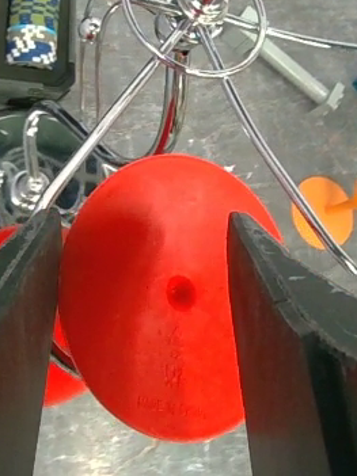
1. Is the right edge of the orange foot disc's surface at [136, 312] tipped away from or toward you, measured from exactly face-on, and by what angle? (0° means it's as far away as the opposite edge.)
21 degrees away from me
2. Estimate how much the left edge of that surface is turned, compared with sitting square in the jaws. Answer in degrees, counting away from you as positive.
-23
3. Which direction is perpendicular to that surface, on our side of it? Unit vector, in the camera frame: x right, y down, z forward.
(0.42, -0.13, -0.90)
